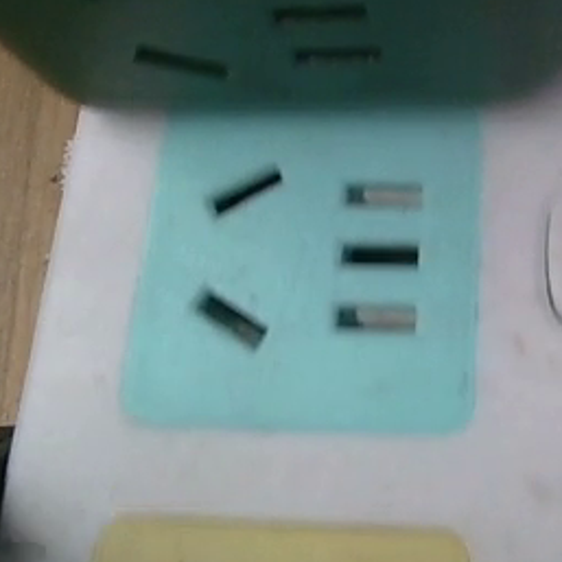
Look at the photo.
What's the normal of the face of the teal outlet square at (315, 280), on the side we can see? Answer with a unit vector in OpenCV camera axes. [-0.26, -0.25, -0.93]
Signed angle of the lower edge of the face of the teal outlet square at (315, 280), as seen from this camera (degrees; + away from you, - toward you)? -15
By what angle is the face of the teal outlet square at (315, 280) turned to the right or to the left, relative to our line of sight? 14° left
